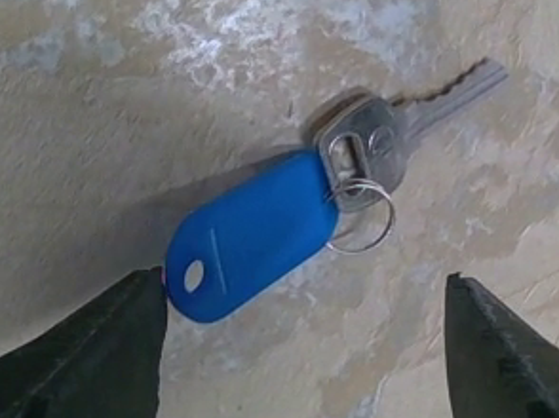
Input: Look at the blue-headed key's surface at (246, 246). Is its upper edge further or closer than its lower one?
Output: Closer.
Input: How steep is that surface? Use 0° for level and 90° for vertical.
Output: 17°.
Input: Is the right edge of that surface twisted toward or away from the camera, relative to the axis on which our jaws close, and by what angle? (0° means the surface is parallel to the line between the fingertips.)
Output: Away by 44°.
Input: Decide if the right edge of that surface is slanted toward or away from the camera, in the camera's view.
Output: Away.
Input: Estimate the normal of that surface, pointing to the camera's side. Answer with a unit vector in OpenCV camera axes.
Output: [0.64, 0.15, -0.76]
